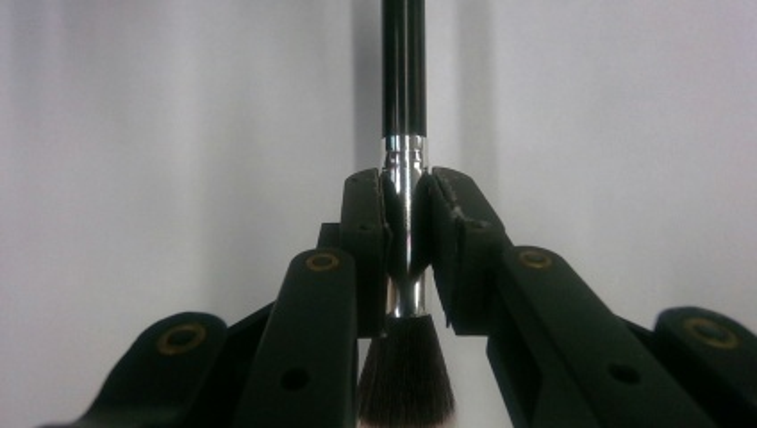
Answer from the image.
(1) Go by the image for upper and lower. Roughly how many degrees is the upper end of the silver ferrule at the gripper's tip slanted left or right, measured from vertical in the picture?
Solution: 2° left
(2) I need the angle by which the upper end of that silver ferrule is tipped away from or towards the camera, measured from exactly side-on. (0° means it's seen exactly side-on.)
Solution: 1° away
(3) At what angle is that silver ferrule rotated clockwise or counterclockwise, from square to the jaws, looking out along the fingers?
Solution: 2° counterclockwise
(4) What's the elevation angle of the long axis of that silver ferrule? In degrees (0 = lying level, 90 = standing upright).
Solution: 2°
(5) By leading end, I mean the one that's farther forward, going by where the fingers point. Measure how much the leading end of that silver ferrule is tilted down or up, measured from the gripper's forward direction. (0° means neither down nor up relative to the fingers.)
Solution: 69° up
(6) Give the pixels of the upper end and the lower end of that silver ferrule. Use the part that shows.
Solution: x=400, y=136 and x=406, y=316
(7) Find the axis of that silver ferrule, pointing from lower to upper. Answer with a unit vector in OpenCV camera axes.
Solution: (-0.03, -1.00, 0.05)
